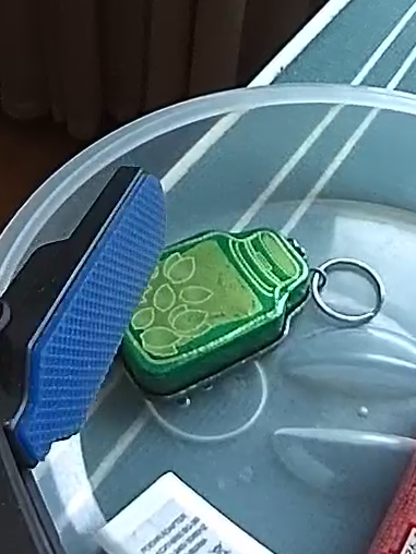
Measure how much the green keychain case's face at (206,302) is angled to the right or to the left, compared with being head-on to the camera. to the right by 1 degree
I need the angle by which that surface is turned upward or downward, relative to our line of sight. upward by 31 degrees
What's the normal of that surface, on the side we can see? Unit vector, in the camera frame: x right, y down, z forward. (0.01, -0.55, -0.83)
